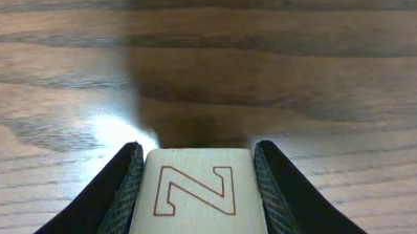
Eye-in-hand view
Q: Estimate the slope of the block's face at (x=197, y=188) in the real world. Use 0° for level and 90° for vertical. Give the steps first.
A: Normal (right, down, forward): [0.04, -0.81, -0.58]
Up: [-0.02, 0.38, -0.92]
Result: 77°
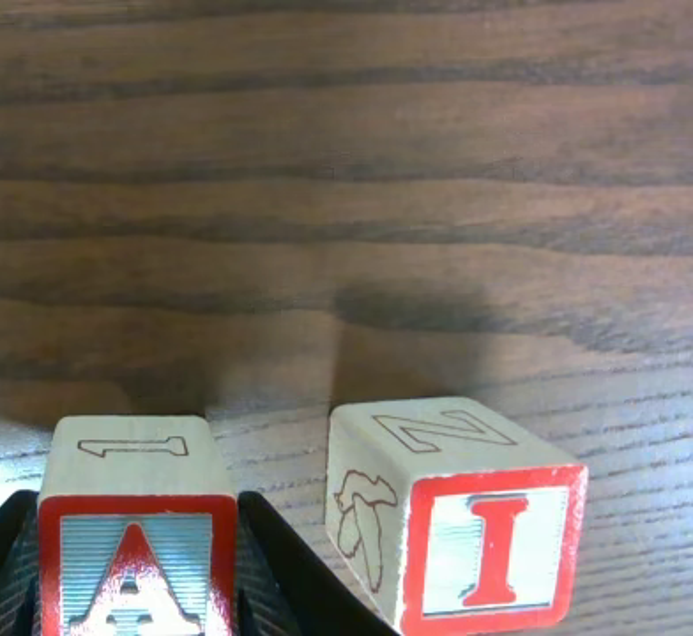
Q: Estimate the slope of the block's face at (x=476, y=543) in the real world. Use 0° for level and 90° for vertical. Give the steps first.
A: Normal (right, down, forward): [0.41, 0.19, -0.89]
Up: [0.41, 0.22, -0.88]
Result: 2°
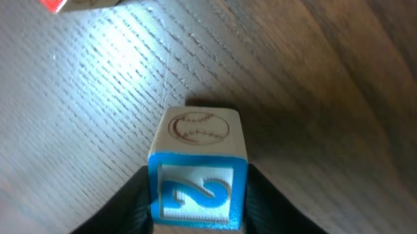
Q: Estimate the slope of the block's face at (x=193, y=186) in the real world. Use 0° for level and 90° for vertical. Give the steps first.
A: Normal (right, down, forward): [-0.05, 0.38, -0.92]
Up: [-0.23, 0.43, -0.87]
Result: 11°
